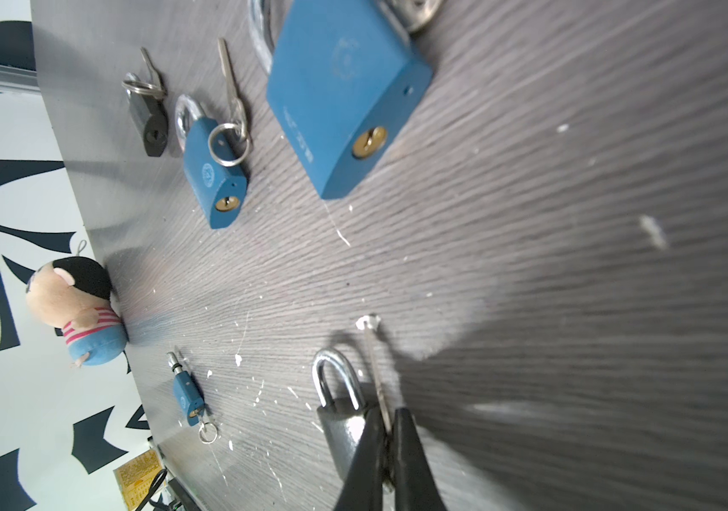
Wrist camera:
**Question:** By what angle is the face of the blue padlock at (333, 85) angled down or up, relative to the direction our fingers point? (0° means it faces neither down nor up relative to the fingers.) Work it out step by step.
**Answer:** Normal (right, down, forward): x=-0.69, y=0.19, z=-0.70
Fingers: x=0.07, y=-0.44, z=0.89
Result: 12° up

